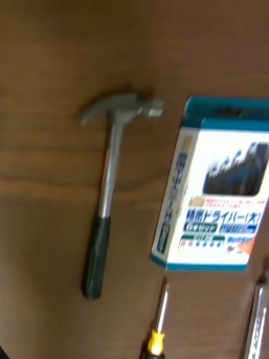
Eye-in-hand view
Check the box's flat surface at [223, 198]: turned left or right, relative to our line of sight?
right
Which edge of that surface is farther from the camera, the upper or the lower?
lower
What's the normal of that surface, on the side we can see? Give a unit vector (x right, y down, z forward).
(0.53, 0.23, -0.81)
